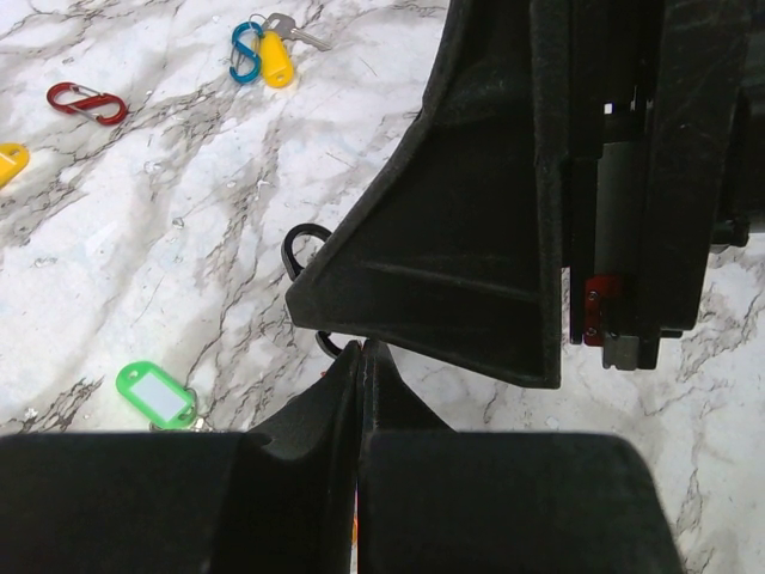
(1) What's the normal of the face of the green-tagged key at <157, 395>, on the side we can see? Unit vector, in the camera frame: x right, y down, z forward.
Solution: (0.14, -0.56, -0.82)
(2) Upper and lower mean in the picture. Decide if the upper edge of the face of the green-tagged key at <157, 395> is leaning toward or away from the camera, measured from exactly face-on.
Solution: away
